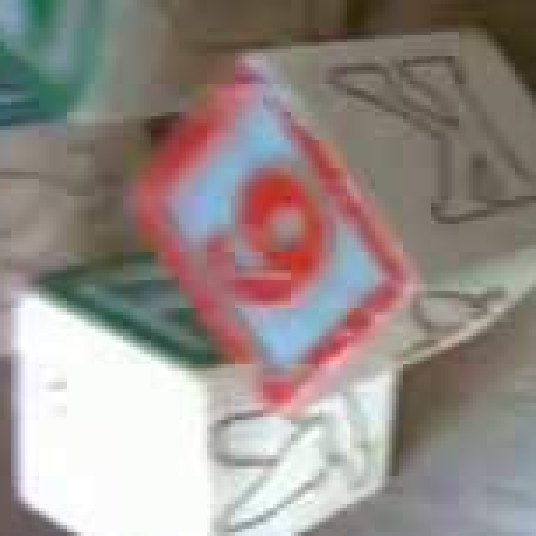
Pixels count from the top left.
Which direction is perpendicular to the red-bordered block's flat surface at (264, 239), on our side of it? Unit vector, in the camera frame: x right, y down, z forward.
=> x=-0.74, y=0.26, z=-0.61
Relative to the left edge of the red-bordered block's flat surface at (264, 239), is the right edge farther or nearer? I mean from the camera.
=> Nearer.
